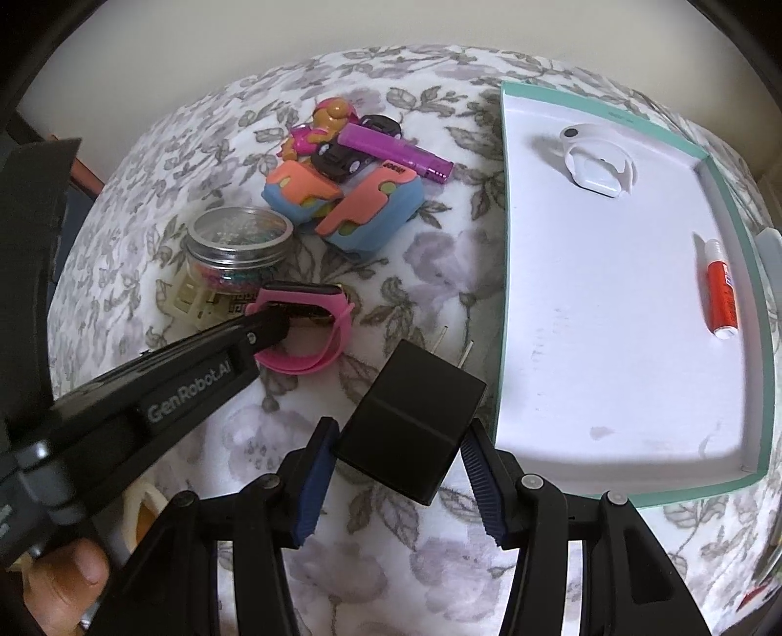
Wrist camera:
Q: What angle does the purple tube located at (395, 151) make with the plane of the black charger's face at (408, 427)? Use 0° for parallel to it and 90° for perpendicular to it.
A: 14 deg
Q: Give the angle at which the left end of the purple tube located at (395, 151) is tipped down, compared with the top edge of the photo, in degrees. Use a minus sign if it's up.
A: -21
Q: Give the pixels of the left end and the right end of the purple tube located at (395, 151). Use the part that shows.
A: (340, 132) and (449, 174)
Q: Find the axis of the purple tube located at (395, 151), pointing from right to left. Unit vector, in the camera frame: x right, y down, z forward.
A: (-0.91, -0.40, -0.07)
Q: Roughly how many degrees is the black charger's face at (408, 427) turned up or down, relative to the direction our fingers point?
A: 34 deg up
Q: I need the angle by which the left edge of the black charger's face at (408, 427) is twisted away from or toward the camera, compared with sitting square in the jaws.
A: 1 deg toward
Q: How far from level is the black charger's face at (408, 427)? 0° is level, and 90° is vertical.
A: 13 deg
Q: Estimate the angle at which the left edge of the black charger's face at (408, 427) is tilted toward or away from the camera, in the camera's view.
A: 3 deg toward
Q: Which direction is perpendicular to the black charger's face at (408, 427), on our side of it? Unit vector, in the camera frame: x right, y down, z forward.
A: (0.00, -0.42, -0.91)
